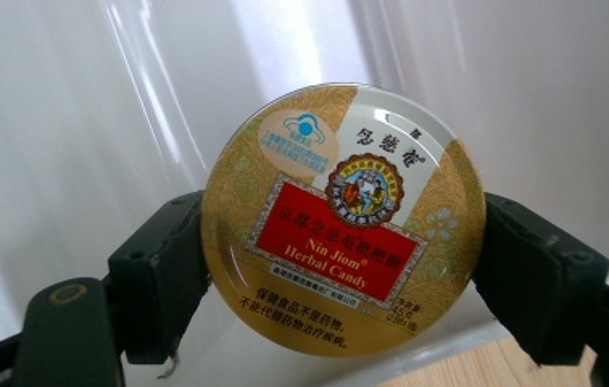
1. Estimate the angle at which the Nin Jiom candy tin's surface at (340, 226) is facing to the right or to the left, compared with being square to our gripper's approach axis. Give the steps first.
Normal (right, down, forward): (0.01, 0.24, -0.97)
Fingers: (0.01, -0.31, 0.95)
Result: 1 deg to the right.
